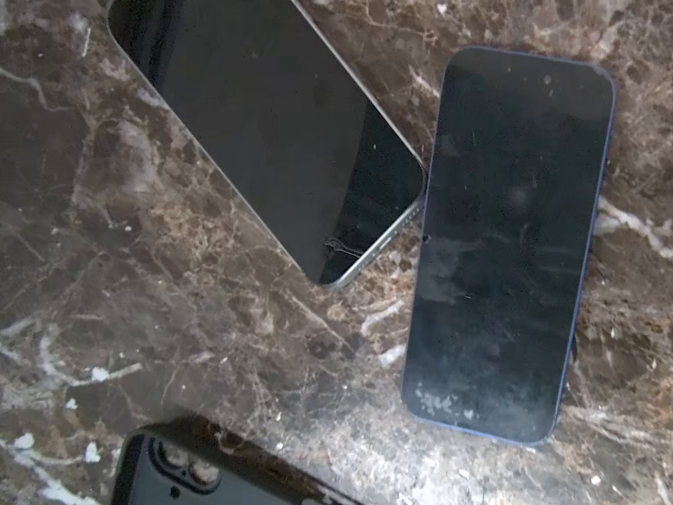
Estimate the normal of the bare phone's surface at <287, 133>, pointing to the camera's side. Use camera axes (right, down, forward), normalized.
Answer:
[-0.55, -0.08, -0.83]
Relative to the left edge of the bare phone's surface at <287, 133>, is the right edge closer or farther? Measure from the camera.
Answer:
closer
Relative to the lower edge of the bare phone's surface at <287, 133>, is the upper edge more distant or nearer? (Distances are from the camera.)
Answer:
more distant
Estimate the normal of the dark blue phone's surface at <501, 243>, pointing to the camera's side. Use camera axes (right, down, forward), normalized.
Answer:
[-0.58, -0.09, -0.81]
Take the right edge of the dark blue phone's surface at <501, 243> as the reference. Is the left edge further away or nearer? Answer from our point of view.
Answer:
further away
